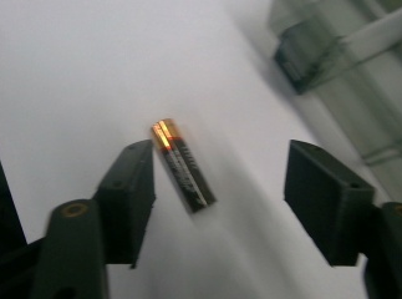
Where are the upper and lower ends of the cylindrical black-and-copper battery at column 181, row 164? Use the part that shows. column 159, row 121 and column 204, row 207
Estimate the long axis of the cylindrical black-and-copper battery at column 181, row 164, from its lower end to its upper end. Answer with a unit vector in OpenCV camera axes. (-0.46, -0.86, 0.21)
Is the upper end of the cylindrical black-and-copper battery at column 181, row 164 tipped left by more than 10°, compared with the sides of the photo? yes
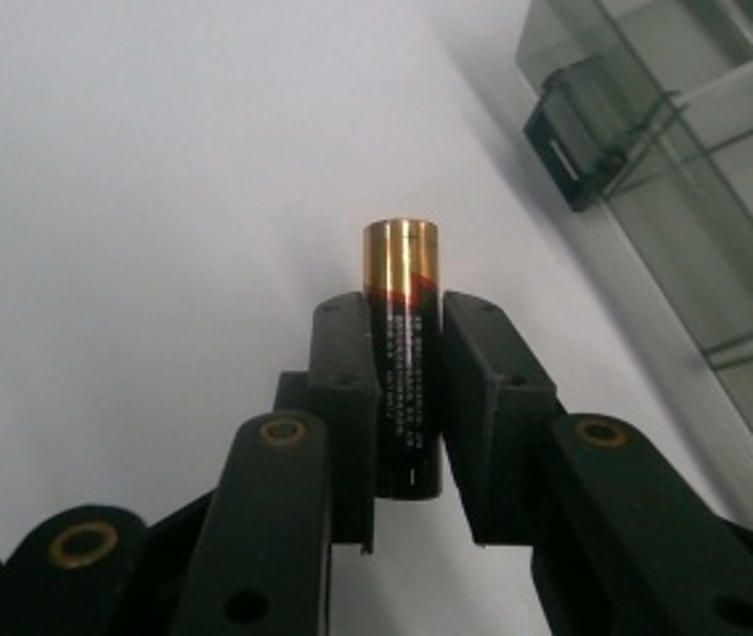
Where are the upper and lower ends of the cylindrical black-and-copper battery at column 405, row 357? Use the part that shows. column 398, row 220 and column 412, row 499
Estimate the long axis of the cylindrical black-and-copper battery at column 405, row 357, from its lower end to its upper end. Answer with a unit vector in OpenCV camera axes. (-0.05, -1.00, 0.01)
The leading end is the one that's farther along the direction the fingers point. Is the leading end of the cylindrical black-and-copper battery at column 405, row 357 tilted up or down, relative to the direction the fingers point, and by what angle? up by 71°
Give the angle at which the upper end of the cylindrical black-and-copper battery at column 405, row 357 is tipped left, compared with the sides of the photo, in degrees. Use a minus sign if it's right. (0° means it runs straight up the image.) 3
